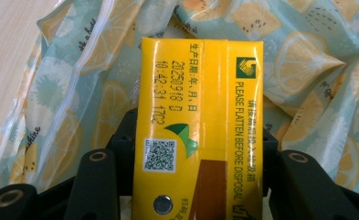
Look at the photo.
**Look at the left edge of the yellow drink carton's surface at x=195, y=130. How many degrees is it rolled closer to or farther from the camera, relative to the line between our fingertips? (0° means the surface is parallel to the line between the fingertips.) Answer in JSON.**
{"direction": "closer", "degrees": 1}

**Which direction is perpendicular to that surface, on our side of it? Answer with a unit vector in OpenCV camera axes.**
x=0.07, y=-0.07, z=-1.00

